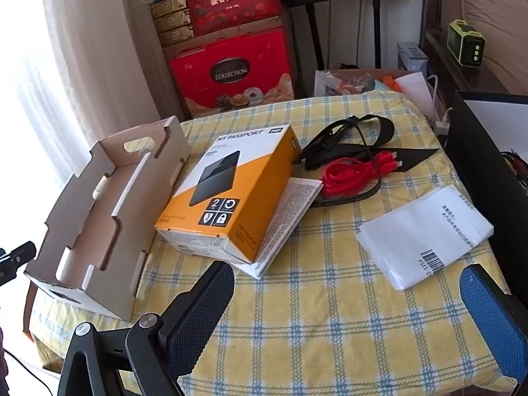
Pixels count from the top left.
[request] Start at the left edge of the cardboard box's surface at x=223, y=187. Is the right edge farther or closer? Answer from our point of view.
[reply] closer
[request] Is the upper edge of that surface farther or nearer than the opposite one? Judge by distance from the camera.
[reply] farther
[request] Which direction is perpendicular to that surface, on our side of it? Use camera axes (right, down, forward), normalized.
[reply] x=-0.41, y=-0.67, z=-0.61
